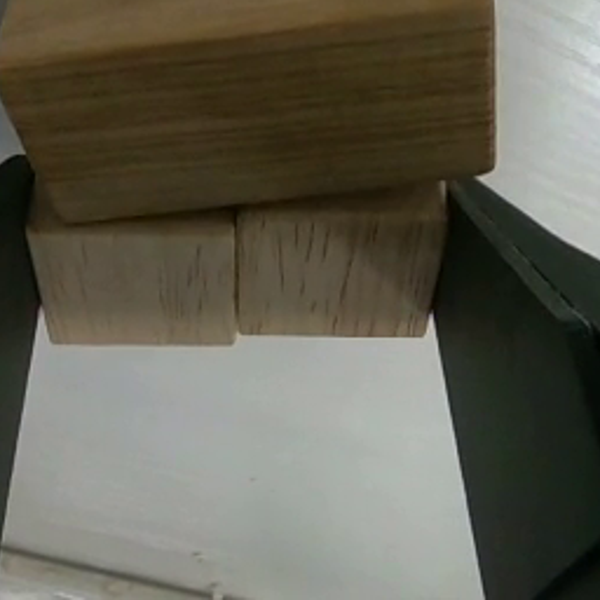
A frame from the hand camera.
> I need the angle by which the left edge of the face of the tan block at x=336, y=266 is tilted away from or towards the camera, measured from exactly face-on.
Towards by 4 deg
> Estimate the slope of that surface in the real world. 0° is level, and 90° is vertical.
6 deg
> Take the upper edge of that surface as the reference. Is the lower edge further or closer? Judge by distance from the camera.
Further
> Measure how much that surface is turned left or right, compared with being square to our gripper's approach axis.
Left by 2 deg
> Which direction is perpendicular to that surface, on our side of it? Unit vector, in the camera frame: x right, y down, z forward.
[0.02, 0.76, -0.65]
